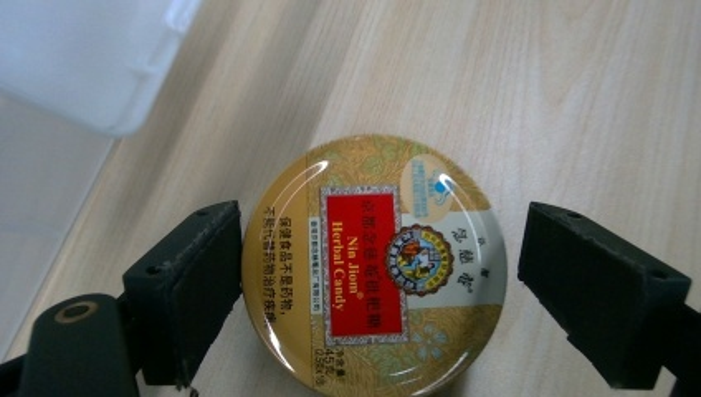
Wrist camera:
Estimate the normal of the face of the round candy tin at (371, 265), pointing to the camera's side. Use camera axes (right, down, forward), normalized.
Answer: x=0.02, y=-0.19, z=-0.98
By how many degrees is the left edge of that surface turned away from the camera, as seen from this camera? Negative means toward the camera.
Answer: -4
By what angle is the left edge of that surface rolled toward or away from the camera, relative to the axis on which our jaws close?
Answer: 1 degree toward
